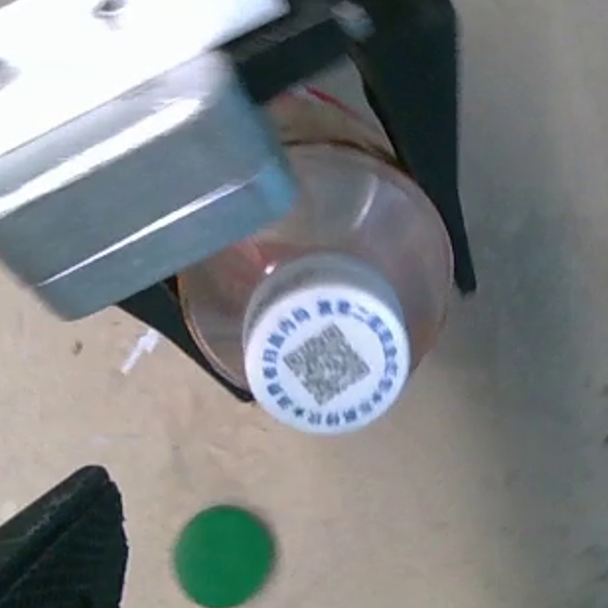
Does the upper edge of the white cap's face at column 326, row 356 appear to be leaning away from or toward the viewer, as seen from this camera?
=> Toward
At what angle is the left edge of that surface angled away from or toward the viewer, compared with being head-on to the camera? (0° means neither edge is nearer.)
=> Toward by 7 deg
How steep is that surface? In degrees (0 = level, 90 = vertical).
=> 36 deg
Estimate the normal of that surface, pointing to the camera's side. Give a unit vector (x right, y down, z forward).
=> x=0.08, y=0.43, z=-0.90
